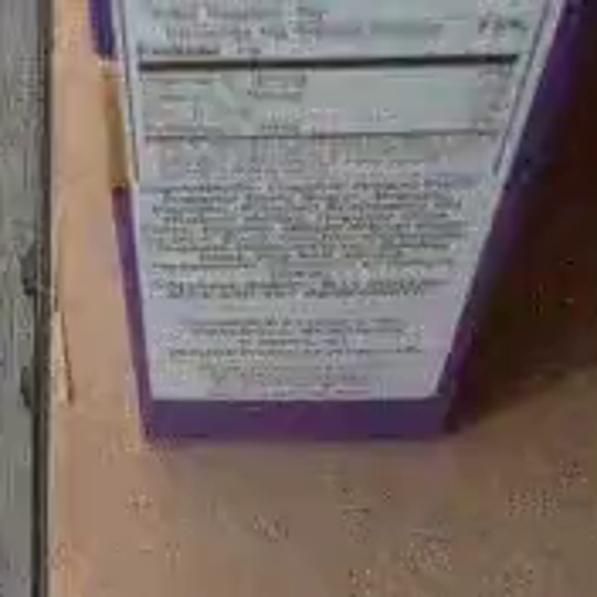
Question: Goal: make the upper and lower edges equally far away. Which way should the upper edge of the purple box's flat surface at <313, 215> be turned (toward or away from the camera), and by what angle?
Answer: turn it away from the camera by 68 degrees

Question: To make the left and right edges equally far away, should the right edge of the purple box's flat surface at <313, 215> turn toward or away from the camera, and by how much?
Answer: 0 degrees

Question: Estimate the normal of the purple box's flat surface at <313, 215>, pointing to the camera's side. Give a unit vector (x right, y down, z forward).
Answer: [0.00, 0.94, -0.34]

